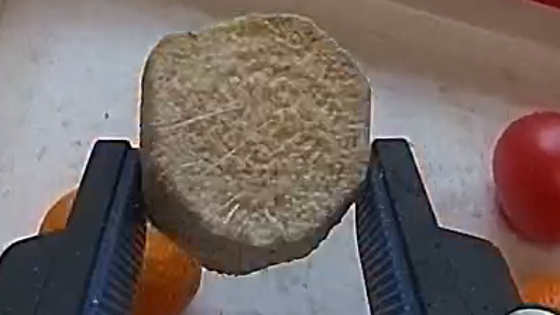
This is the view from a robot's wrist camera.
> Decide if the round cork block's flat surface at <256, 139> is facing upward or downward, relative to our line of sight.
Up.
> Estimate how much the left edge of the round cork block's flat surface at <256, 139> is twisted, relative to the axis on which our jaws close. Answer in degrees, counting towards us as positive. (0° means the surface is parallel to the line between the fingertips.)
9
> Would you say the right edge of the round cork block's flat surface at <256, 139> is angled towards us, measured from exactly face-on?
No.
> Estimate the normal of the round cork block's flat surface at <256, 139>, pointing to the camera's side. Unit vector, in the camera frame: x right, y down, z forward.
(0.21, -0.35, -0.91)
